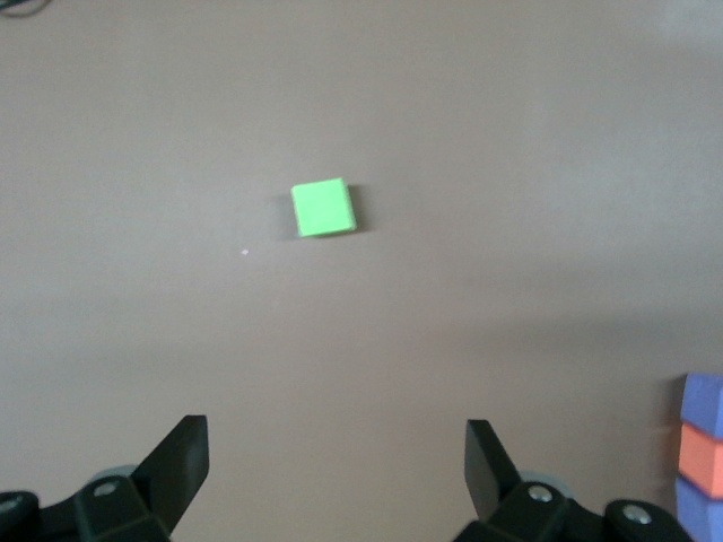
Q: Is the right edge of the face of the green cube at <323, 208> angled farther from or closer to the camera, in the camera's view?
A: closer to the camera
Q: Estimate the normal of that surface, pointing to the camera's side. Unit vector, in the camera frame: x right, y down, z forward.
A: (-0.07, 0.07, -0.99)
